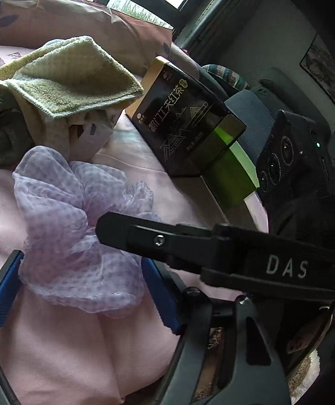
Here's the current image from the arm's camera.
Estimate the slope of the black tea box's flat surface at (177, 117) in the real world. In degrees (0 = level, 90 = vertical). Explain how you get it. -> Normal (right, down, forward): x=-0.61, y=0.11, z=-0.79
Up: x=0.63, y=-0.55, z=-0.55
Result: 89°.
